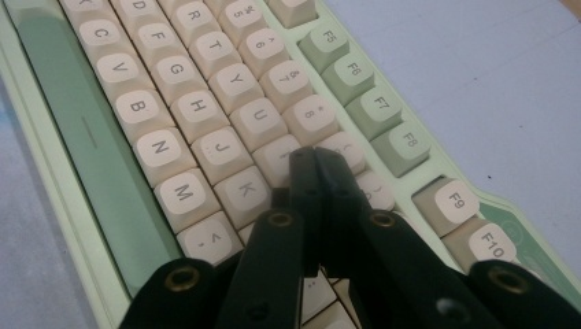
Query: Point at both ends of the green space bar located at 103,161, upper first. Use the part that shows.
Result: 38,16 and 157,281
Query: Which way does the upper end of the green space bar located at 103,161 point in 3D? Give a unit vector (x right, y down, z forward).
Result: (-0.52, -0.82, 0.24)
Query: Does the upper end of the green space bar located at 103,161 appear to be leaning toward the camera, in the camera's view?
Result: no
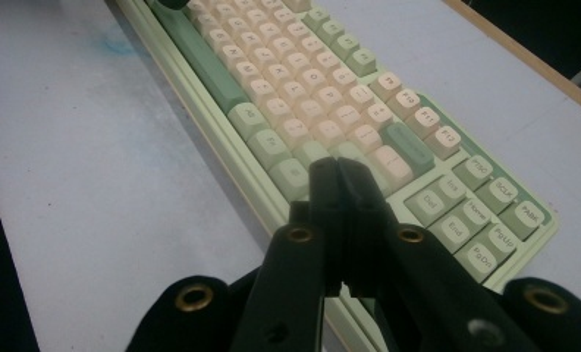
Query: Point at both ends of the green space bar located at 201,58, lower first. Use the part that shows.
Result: 239,107 and 156,0
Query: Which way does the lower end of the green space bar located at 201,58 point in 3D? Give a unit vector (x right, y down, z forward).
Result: (0.56, 0.73, -0.39)
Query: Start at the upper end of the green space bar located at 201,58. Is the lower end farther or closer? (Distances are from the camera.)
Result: closer
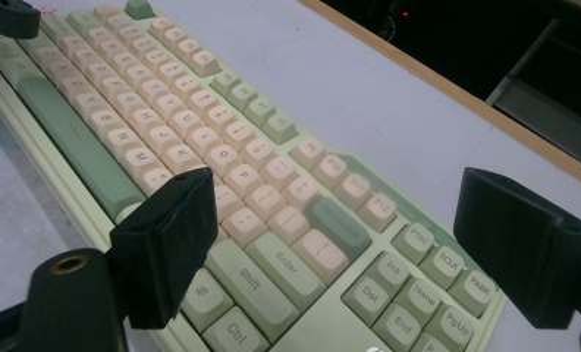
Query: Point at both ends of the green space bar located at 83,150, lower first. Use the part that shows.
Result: 129,210 and 27,78
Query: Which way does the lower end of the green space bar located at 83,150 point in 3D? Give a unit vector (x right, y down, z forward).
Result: (0.68, 0.63, -0.37)
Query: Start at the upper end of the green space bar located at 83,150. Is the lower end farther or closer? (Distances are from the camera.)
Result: closer
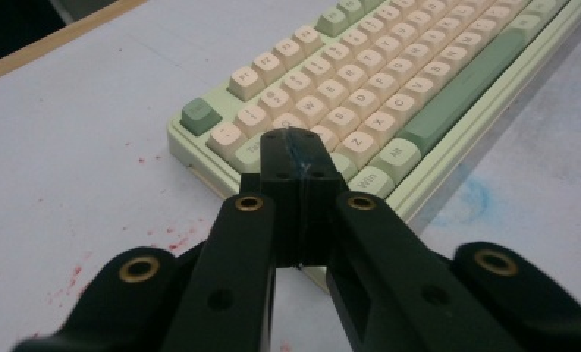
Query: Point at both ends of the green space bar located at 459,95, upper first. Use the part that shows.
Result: 521,31 and 409,146
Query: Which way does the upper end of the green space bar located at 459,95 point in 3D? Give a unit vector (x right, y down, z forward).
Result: (0.70, -0.61, 0.37)
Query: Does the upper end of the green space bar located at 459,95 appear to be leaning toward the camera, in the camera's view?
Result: no
